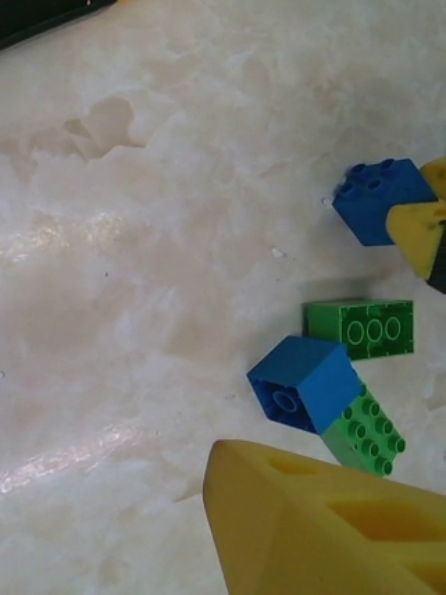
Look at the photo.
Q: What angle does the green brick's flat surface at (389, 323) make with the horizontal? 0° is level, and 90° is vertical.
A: 6 deg.
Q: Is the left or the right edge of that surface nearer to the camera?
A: The left edge.
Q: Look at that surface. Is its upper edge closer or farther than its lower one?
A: Closer.
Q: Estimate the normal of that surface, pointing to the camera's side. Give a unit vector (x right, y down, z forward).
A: [0.64, 0.10, -0.76]
